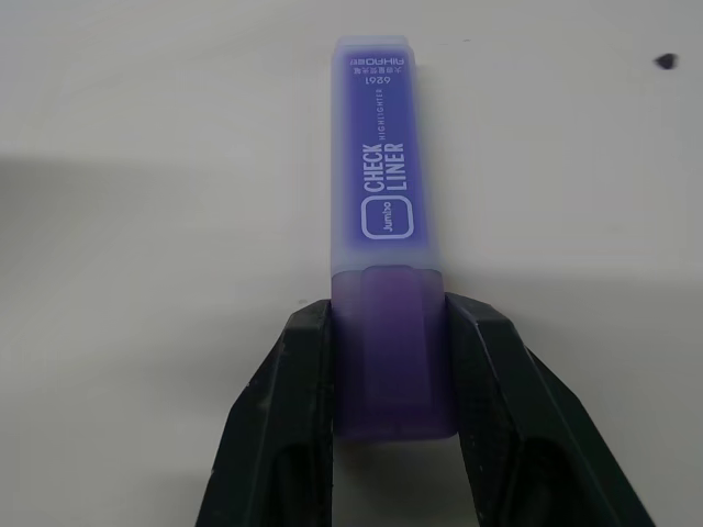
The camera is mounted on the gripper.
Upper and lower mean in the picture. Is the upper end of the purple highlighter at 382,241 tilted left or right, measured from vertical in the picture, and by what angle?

3 degrees left

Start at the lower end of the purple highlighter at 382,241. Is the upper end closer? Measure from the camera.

no

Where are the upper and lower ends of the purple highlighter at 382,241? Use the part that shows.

369,35 and 394,440

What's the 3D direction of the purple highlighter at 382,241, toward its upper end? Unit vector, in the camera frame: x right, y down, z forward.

x=-0.03, y=-0.92, z=0.39

